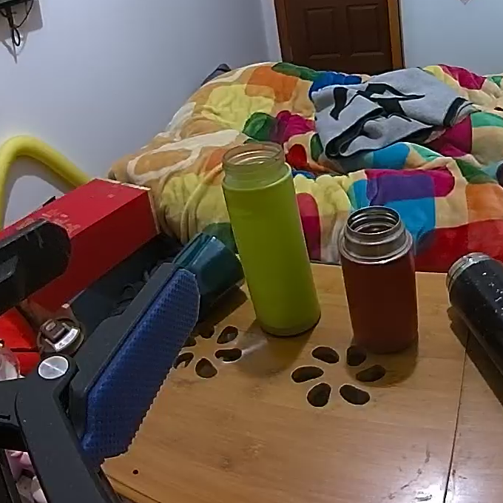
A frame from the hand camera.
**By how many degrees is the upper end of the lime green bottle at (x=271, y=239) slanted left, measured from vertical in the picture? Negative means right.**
12

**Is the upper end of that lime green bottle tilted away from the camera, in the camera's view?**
no

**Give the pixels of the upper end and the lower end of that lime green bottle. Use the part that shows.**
(x=253, y=142) and (x=293, y=335)

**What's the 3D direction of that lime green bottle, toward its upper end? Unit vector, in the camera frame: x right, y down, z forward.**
x=-0.19, y=-0.84, z=-0.51

